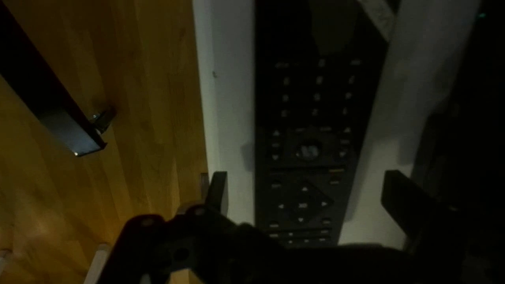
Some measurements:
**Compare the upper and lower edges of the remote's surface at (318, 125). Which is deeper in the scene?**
Lower

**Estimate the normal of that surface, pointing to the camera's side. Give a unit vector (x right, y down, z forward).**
(0.04, 0.51, -0.86)

